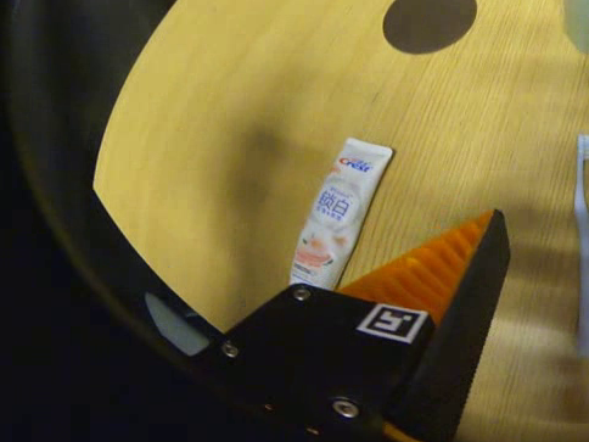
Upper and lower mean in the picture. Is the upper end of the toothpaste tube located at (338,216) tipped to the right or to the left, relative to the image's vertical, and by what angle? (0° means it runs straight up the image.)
To the right by 22°
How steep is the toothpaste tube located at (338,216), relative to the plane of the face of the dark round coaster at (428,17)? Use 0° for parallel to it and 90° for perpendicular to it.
6°
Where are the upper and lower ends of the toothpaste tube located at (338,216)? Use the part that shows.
(373,140) and (311,293)
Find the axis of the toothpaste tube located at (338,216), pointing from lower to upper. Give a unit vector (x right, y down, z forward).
[0.42, -0.91, -0.02]
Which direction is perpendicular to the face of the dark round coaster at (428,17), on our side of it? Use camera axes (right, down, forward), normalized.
[-0.61, -0.15, -0.78]
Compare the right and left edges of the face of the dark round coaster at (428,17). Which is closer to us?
The right edge
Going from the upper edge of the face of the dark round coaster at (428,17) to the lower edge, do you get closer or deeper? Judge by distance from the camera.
Closer
